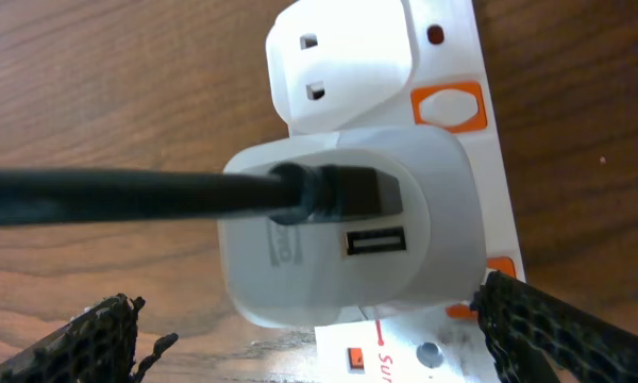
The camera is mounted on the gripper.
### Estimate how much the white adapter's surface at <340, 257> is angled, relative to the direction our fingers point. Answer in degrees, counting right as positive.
-23

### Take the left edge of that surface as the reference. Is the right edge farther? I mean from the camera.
Nope

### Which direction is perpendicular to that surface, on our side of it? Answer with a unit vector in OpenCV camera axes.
[-0.30, -0.01, -0.95]

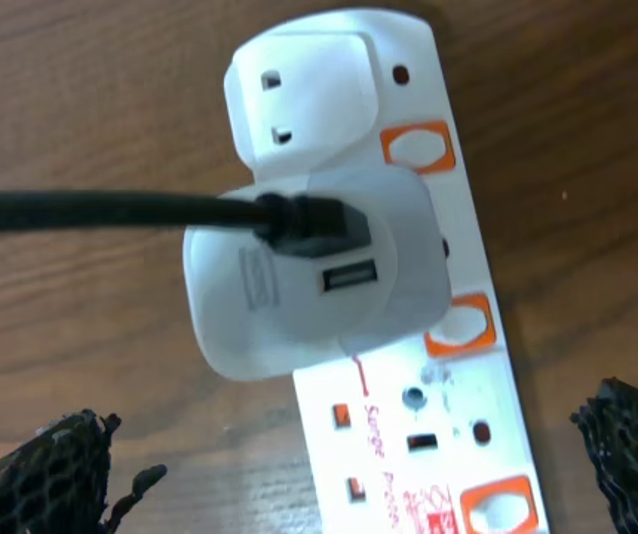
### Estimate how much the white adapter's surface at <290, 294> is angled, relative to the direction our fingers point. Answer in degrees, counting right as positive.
-14

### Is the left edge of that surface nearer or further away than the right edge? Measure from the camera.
Further away

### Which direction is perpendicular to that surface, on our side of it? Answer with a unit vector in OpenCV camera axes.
[-0.25, 0.00, -0.97]

